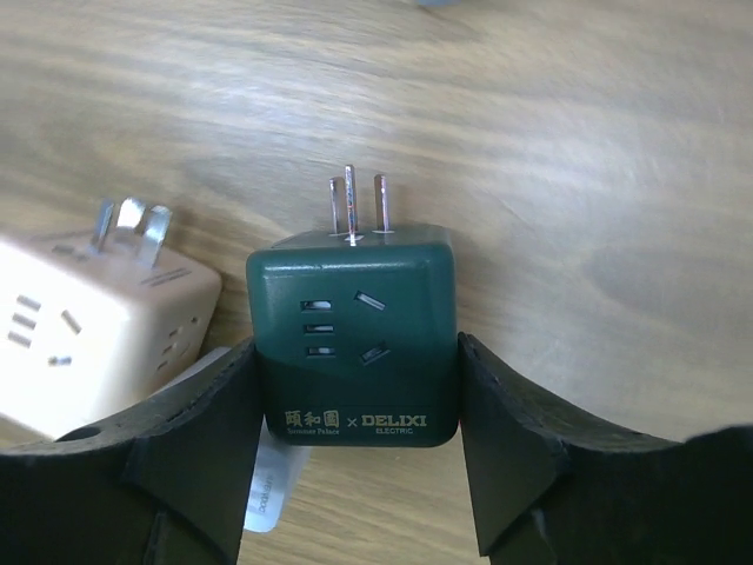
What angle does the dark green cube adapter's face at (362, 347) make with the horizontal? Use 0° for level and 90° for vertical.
1 degree
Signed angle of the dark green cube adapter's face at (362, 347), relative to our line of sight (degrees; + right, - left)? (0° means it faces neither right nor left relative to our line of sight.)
-8
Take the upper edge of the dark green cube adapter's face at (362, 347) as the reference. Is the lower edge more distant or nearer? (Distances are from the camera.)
more distant
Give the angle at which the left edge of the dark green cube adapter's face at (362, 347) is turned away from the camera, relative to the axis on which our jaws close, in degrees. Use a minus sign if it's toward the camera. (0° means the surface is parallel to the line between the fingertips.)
5
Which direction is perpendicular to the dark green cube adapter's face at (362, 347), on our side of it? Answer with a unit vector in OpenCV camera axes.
x=-0.10, y=0.17, z=-0.98
